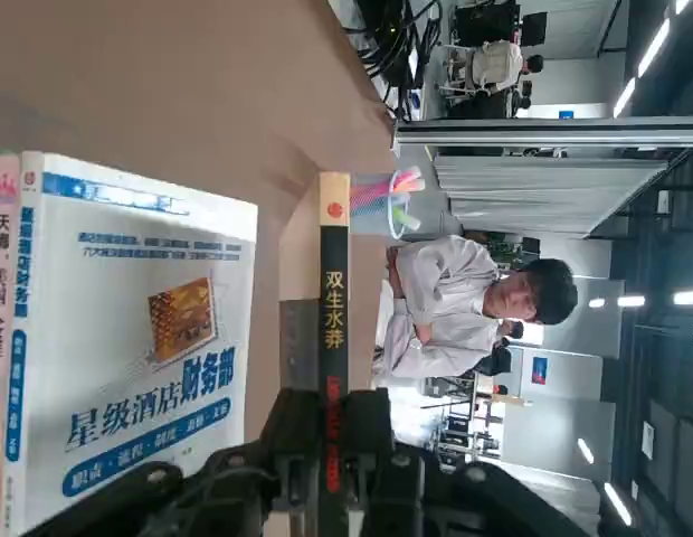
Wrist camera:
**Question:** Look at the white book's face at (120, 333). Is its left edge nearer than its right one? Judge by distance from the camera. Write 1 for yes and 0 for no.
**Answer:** 1

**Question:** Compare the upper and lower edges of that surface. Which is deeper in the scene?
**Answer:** Lower

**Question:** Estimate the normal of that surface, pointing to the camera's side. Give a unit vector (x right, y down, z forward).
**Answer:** x=0.93, y=0.09, z=-0.36

